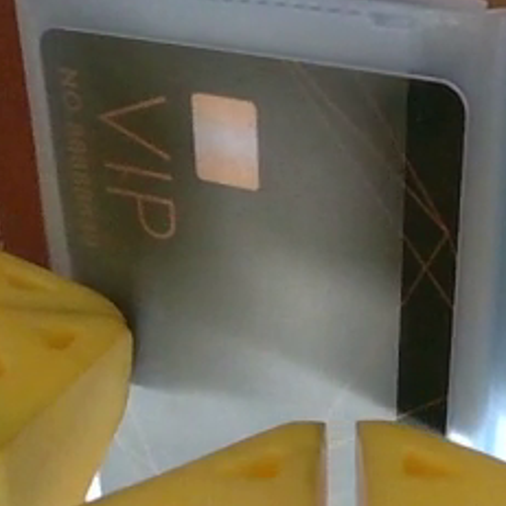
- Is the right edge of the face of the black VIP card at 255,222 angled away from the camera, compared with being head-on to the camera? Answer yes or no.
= no
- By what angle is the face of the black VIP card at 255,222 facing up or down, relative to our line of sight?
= 28 degrees down
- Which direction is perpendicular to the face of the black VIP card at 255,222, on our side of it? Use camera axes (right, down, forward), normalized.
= x=-0.49, y=0.44, z=-0.76
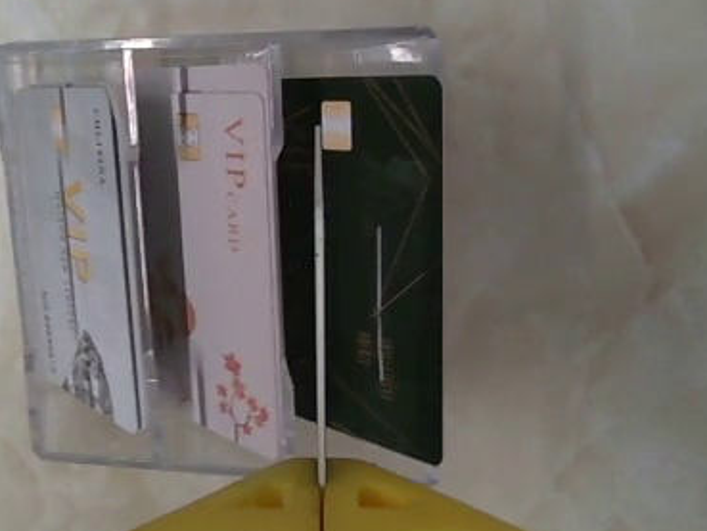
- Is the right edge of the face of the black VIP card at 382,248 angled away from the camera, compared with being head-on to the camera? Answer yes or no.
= no
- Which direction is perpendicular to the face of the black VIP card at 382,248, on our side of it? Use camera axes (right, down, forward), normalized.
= x=-0.48, y=0.26, z=-0.84
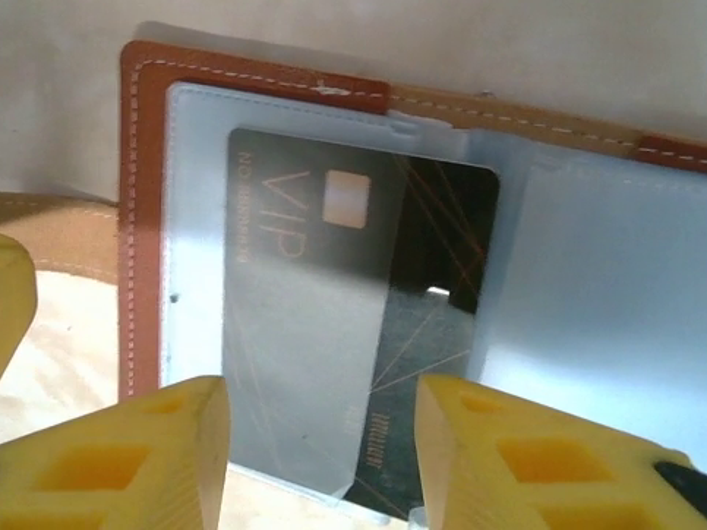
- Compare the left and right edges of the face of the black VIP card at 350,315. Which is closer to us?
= right
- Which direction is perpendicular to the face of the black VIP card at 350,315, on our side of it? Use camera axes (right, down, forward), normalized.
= x=-0.22, y=0.41, z=-0.88
